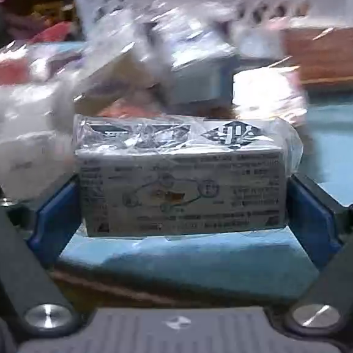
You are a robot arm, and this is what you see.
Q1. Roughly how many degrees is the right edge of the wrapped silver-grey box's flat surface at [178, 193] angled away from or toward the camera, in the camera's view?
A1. 3 deg toward the camera

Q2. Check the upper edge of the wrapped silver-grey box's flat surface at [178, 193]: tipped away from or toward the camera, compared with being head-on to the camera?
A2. Toward the camera

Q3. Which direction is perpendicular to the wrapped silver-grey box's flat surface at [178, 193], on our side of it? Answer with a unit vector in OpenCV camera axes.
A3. (-0.06, 0.32, -0.95)

